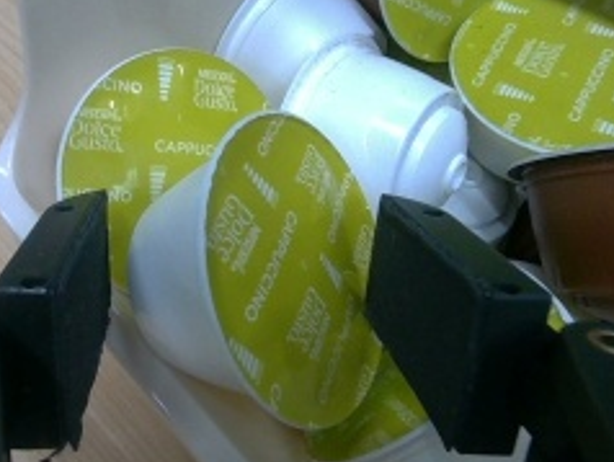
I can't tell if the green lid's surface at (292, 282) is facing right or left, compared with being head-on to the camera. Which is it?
right
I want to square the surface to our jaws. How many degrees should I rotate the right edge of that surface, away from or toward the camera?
turn it 36° toward the camera
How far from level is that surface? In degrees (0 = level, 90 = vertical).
36°
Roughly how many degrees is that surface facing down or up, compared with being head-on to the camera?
5° up
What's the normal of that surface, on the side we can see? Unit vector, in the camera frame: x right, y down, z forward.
x=0.75, y=-0.13, z=-0.64
